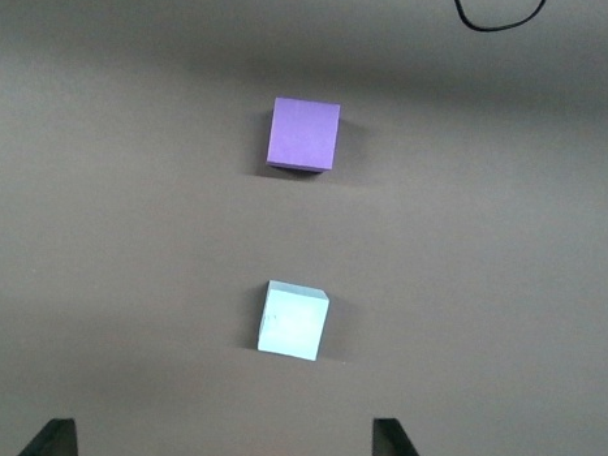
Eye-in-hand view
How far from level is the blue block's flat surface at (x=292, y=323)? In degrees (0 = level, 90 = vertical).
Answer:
2°
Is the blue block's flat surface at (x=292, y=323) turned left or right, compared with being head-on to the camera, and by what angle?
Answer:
3° right
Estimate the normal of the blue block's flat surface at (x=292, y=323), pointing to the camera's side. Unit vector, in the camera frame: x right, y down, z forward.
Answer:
x=0.07, y=0.02, z=-1.00
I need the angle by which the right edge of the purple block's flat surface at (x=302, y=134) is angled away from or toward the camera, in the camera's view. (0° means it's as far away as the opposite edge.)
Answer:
6° away from the camera
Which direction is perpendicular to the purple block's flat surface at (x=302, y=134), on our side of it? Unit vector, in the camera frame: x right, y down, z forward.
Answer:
x=0.11, y=0.08, z=-0.99
